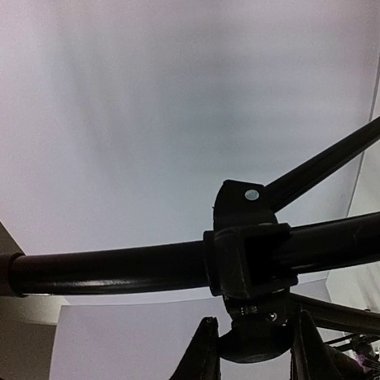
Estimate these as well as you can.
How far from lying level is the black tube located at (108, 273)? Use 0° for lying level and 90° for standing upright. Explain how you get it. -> Ends: right (206, 265); left (9, 275)
Axis, left to right (right, down, forward): (0.98, -0.14, -0.17)
Up: (-0.98, 0.13, 0.13)
Result: 87°
